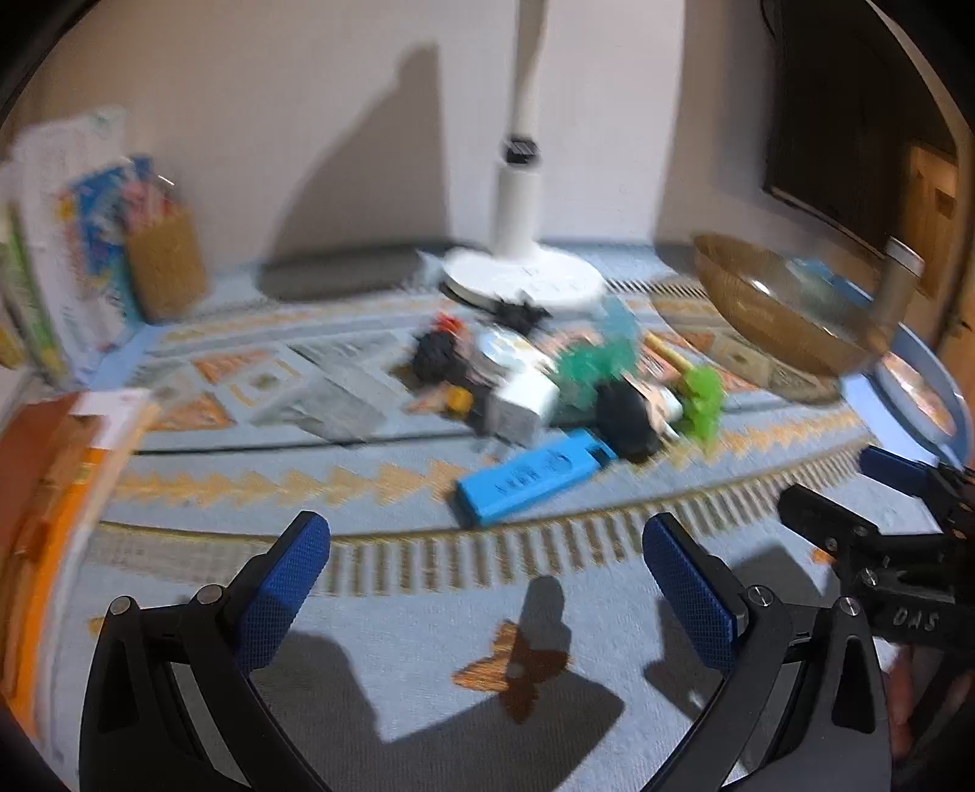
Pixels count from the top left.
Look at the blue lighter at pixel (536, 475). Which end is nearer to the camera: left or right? left
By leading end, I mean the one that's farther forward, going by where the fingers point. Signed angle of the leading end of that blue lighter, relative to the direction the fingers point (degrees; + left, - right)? -65
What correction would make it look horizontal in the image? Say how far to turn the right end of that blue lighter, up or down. turn it down by 23 degrees
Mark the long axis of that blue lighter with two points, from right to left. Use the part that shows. (610, 442) and (461, 506)
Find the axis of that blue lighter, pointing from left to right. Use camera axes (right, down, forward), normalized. [0.88, -0.27, 0.39]
